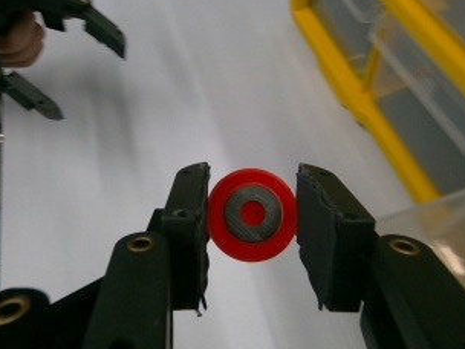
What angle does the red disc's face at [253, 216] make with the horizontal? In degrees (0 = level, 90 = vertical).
23 degrees

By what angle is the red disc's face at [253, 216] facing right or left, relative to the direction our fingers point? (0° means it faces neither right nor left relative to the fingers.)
0 degrees

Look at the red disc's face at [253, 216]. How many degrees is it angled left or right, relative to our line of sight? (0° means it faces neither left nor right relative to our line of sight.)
right by 7 degrees

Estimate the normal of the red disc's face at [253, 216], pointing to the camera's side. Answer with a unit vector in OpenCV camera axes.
x=0.05, y=-0.11, z=-0.99

